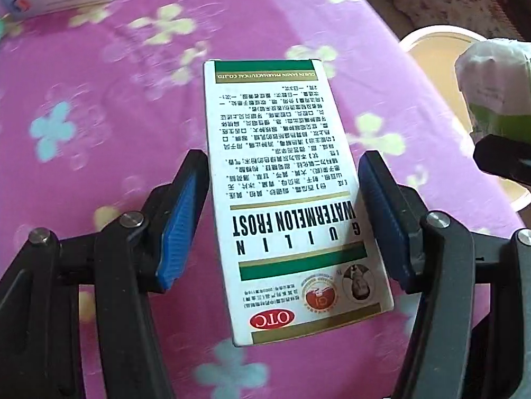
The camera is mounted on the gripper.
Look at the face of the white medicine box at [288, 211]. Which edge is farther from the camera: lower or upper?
upper

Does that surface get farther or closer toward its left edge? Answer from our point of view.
closer

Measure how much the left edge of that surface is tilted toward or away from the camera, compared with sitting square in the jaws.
toward by 10°

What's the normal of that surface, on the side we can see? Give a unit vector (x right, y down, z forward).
x=0.15, y=-0.27, z=-0.95

